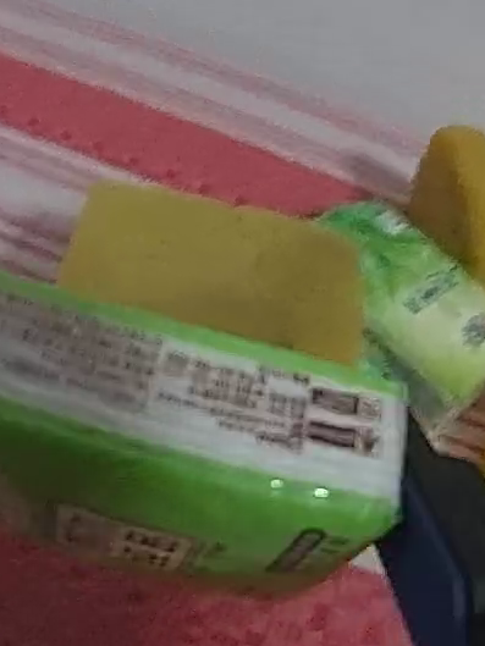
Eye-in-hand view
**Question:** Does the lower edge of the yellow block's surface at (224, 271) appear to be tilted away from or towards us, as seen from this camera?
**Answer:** Towards

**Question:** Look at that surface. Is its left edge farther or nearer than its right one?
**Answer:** Nearer

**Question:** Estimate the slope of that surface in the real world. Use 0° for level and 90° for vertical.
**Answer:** 4 degrees

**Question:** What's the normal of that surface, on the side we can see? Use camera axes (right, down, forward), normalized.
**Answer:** x=0.26, y=-0.65, z=-0.71

